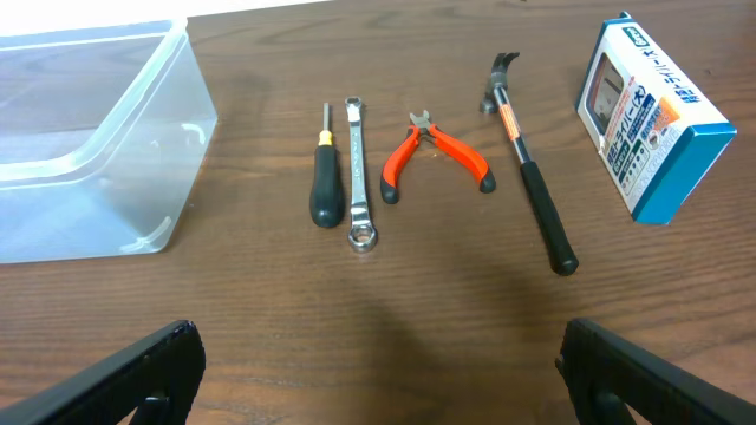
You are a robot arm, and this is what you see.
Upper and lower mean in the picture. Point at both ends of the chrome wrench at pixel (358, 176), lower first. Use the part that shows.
(363, 252) and (353, 97)
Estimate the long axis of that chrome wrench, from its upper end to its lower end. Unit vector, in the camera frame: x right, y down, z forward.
(0.08, 0.75, -0.66)
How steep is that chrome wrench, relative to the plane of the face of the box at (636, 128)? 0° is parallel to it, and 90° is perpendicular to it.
5 degrees
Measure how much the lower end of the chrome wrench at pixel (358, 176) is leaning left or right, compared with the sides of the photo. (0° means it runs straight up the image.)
right by 4 degrees
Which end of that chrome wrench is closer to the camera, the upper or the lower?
lower
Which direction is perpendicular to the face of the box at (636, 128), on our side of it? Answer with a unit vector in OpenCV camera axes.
(-0.99, 0.06, 0.09)
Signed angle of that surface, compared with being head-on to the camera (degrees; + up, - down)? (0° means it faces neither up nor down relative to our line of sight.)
-3
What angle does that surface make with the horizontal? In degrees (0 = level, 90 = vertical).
89 degrees
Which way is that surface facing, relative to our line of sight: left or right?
left
